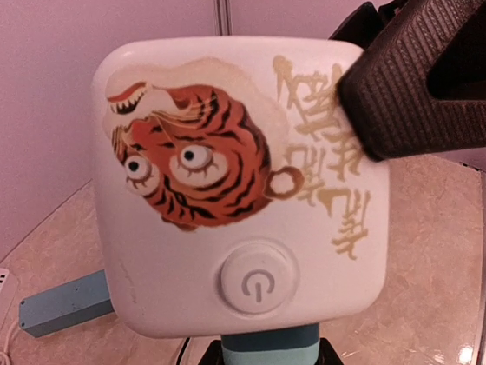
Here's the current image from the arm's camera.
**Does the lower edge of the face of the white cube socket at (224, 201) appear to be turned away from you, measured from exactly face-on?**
Yes

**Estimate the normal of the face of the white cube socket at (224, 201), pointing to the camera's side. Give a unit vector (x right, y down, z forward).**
[0.04, 0.10, -0.99]

